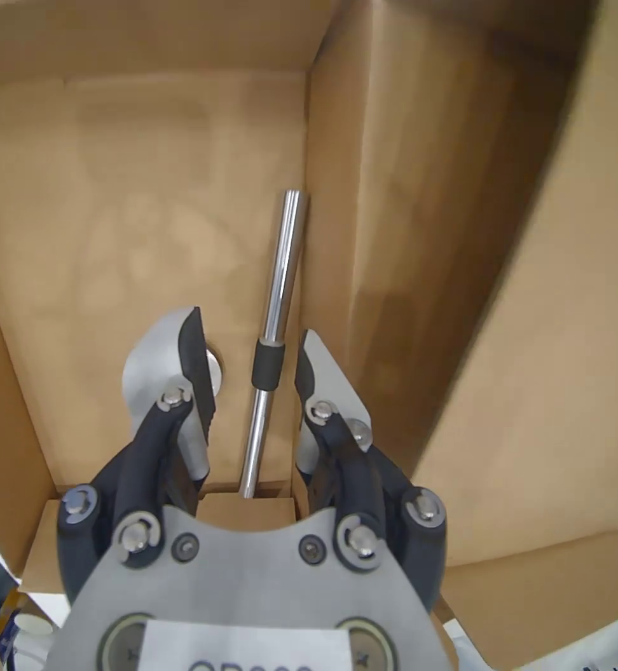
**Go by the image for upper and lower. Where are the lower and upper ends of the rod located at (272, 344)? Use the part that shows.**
(245, 498) and (298, 189)

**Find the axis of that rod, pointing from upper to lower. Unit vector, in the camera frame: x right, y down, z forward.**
(-0.20, 0.92, 0.35)

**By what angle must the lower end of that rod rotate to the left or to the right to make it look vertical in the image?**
turn it 10° to the right

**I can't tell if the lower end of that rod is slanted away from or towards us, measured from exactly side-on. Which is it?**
away from us

